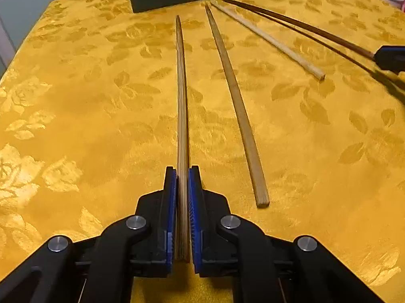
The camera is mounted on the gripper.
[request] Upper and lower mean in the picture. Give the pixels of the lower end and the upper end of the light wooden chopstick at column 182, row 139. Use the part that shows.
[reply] column 184, row 262 and column 179, row 15
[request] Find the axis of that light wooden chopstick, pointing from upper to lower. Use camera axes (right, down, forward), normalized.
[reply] [0.07, 0.79, -0.60]
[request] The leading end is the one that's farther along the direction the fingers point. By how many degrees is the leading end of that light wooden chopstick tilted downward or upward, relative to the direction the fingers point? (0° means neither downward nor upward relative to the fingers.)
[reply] up by 29°
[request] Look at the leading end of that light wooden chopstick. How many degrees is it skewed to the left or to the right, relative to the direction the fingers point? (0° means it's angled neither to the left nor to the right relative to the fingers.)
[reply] 0°
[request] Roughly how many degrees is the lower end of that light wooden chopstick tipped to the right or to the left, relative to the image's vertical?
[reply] right by 1°
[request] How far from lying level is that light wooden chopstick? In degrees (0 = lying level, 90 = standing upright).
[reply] 1°
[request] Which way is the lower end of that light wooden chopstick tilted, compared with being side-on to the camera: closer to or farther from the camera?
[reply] closer
